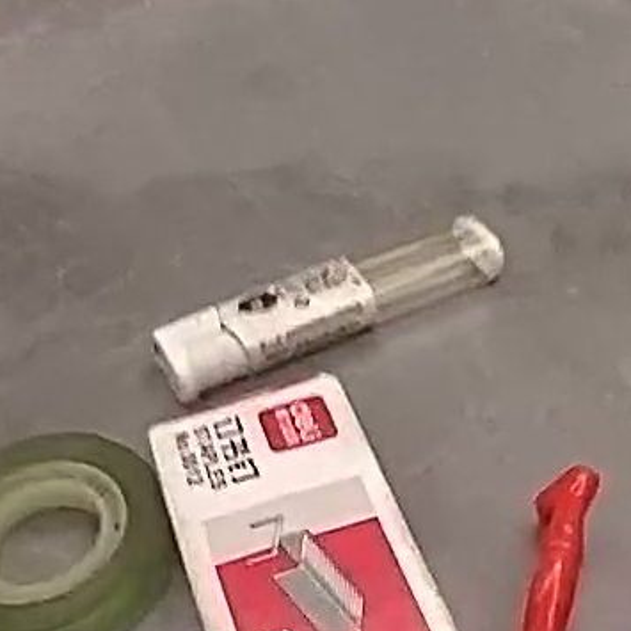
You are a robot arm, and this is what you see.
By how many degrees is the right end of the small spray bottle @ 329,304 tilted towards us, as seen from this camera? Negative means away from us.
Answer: -24
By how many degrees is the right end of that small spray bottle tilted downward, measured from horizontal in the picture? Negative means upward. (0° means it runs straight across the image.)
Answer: -20
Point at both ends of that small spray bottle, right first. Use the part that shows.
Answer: 501,245 and 160,368
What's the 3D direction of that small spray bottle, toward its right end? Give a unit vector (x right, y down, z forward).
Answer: (0.87, -0.31, 0.38)
